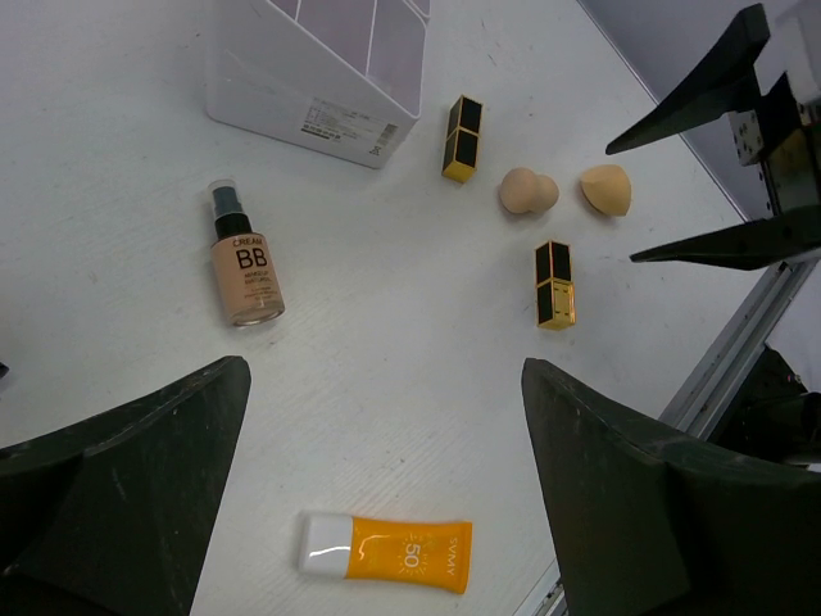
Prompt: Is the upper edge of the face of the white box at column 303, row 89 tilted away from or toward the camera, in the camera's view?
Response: Toward

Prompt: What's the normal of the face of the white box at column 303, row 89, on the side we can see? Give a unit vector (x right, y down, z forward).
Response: [-0.07, 0.95, -0.32]

